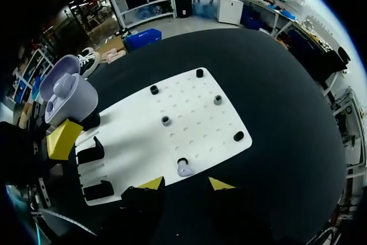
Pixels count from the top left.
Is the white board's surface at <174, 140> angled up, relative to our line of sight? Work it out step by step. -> Normal (right, down, forward): [-0.09, -0.38, -0.92]
Result: yep
